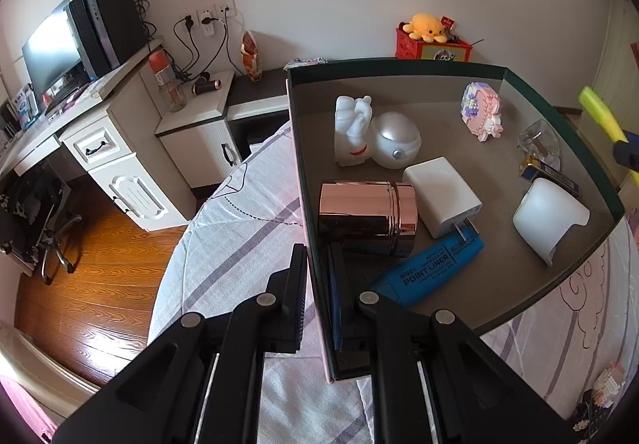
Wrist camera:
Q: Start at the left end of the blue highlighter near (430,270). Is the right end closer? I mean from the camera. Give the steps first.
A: Ends: right (478,234); left (378,301)
Axis, left to right (right, down, forward): (0.90, -0.37, 0.21)
Result: No
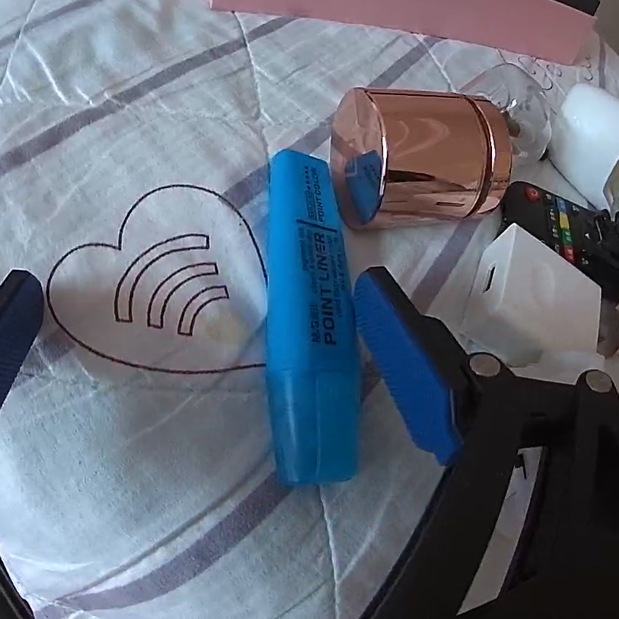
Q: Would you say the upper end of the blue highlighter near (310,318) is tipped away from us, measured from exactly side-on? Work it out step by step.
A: Ends: upper (294,148); lower (315,486)
Axis, lower to upper (right, down, forward): (-0.08, -0.92, 0.39)
Result: Yes
